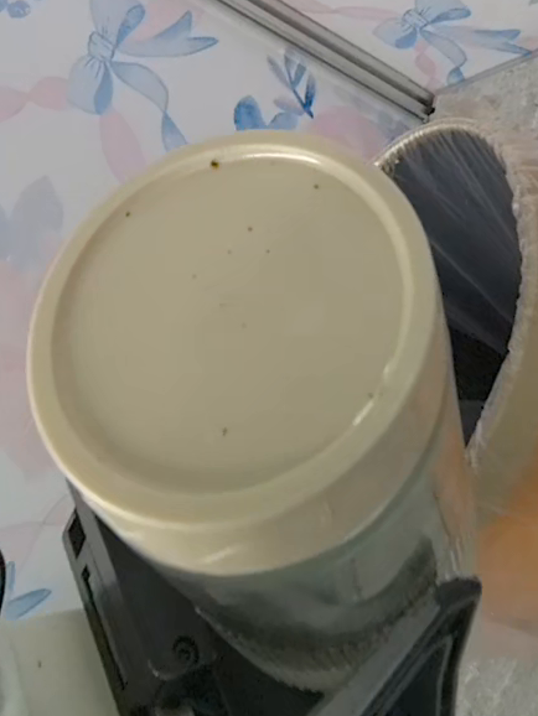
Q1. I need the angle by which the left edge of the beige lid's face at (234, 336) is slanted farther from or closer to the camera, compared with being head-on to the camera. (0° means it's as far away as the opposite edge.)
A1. farther by 17 degrees

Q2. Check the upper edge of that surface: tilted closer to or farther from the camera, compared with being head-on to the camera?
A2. farther

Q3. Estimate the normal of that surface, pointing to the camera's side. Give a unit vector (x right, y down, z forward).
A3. x=-0.23, y=-0.39, z=-0.89

